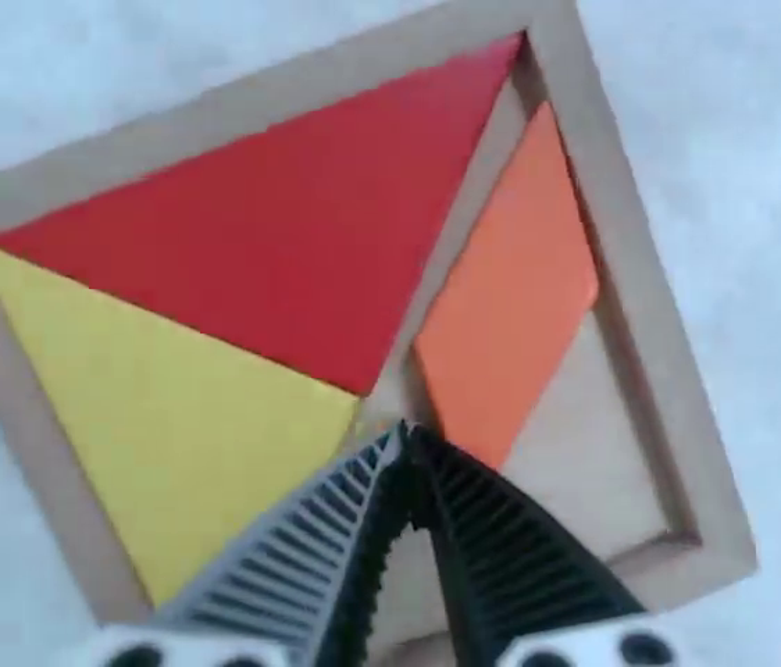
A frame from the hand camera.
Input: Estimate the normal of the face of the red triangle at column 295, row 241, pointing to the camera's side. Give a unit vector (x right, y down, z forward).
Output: x=0.00, y=0.09, z=-1.00
